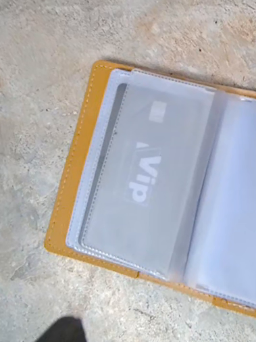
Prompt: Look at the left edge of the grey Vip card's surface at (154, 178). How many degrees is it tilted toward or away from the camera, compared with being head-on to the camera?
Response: 26 deg away from the camera

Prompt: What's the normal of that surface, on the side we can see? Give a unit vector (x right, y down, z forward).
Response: [-0.48, -0.05, -0.88]

